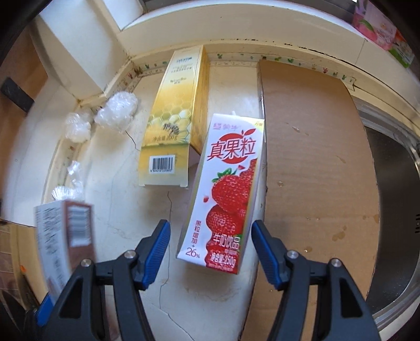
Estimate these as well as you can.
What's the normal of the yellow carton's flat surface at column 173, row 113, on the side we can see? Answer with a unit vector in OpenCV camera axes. [-0.18, -0.32, -0.93]
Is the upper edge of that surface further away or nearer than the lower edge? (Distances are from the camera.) further away
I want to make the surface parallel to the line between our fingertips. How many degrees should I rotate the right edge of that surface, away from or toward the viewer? turn it 11 degrees away from the viewer
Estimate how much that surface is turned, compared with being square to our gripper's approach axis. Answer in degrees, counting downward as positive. -30
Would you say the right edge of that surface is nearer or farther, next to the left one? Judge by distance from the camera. nearer
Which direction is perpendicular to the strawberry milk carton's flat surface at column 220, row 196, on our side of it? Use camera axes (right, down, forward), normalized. [-0.17, -0.33, -0.93]
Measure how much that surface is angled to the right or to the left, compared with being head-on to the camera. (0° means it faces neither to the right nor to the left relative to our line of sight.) 6 degrees to the left
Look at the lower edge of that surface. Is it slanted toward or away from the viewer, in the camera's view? toward the viewer
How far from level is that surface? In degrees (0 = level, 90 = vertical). 2 degrees
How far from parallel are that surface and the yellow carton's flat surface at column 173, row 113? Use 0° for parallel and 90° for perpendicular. 1 degree
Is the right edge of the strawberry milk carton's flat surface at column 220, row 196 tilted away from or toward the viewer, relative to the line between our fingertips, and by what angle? 10 degrees toward the viewer
